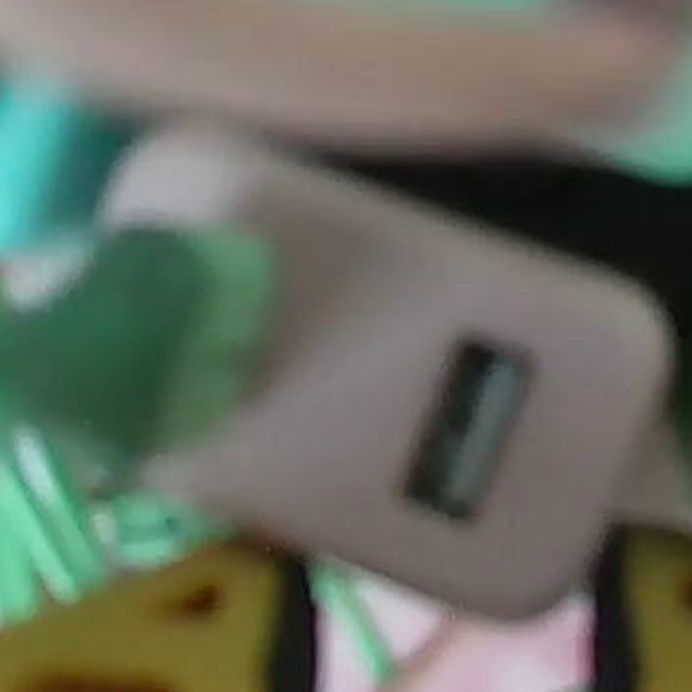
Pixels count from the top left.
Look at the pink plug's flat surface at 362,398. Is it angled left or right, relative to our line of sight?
left

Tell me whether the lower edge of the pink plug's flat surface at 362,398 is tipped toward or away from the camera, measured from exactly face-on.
away

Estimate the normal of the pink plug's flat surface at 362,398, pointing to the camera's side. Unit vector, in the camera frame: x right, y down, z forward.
(-0.16, 0.13, -0.98)

